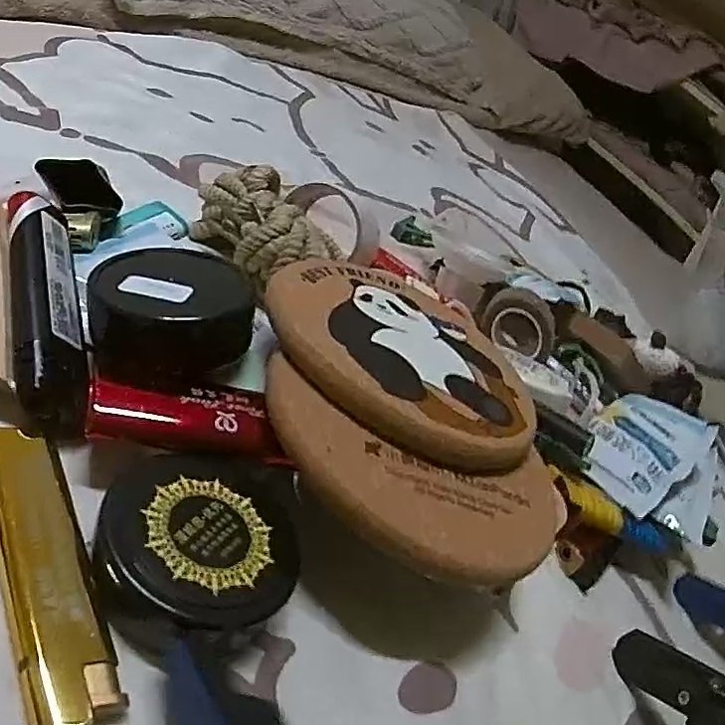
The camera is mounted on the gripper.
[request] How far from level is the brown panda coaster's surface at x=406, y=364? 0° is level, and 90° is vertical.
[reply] 6°
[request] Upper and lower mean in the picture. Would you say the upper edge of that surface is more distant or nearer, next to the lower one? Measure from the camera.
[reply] more distant
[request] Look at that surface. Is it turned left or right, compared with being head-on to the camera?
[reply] right
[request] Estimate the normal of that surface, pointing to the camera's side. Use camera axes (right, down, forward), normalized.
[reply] (0.41, -0.80, -0.44)
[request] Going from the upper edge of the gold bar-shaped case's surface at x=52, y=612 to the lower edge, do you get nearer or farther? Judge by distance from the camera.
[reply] nearer
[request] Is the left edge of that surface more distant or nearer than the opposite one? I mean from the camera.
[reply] nearer
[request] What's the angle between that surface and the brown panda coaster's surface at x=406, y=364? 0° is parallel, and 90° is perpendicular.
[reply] 4°
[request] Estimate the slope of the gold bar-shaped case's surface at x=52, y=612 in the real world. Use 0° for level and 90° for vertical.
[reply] 2°
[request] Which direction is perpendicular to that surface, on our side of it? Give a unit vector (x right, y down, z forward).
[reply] (0.46, -0.75, -0.47)
